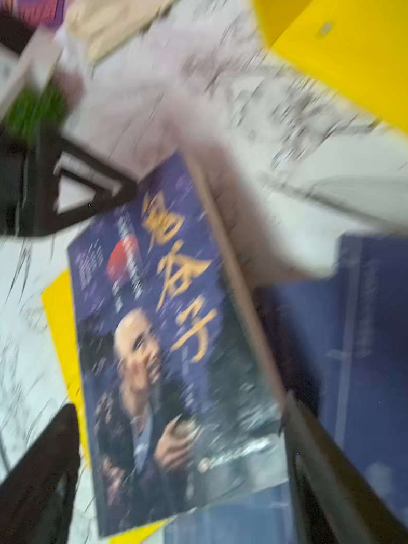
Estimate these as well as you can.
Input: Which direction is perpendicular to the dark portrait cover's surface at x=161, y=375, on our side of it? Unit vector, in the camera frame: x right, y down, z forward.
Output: [-0.55, -0.21, -0.81]
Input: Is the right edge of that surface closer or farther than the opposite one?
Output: closer
